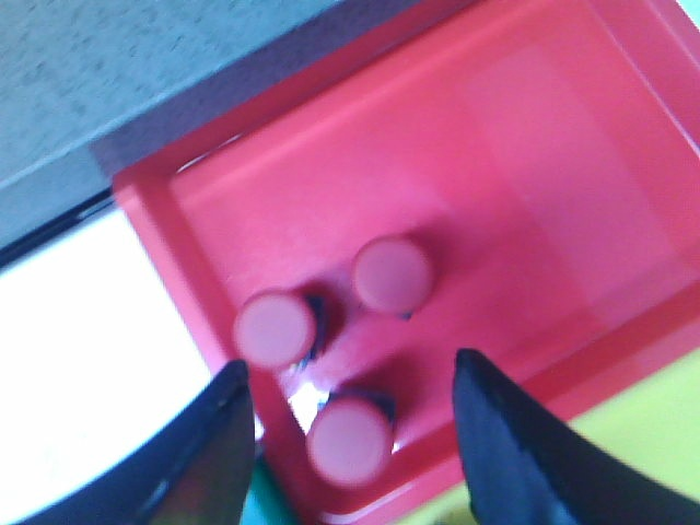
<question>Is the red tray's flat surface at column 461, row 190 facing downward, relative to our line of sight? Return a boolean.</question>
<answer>False</answer>
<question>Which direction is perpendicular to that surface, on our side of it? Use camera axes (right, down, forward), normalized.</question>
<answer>x=-0.08, y=-0.12, z=-0.99</answer>
